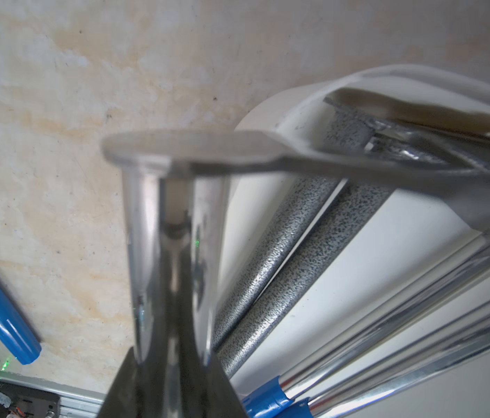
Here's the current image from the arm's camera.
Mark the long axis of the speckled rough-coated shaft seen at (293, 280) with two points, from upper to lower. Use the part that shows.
(375, 181) and (221, 368)

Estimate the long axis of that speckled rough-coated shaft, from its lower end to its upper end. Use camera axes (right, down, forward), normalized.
(0.50, -0.83, -0.24)

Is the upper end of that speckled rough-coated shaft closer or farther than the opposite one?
closer

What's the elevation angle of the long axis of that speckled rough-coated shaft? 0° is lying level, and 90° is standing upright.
4 degrees

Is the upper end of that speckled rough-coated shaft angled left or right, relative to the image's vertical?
right

